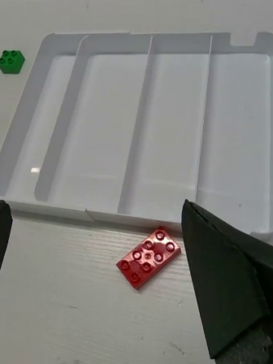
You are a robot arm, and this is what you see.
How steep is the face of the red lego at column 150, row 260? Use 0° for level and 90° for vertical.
1°.

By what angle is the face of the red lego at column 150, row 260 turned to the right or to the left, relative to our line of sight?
To the left by 8°.

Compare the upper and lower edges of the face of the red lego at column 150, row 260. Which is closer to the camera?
The lower edge.

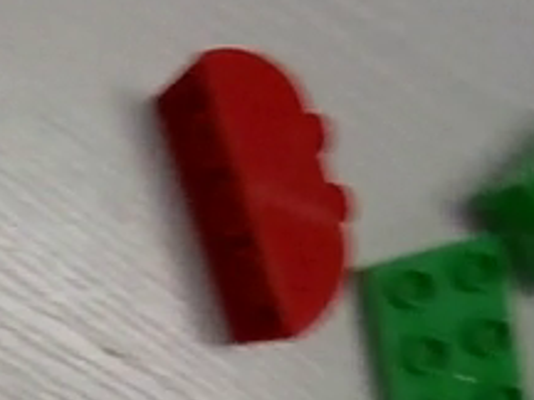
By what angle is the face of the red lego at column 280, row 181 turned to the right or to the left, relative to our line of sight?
To the right by 24°.

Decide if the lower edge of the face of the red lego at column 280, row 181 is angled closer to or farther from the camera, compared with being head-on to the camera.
Closer to the camera.

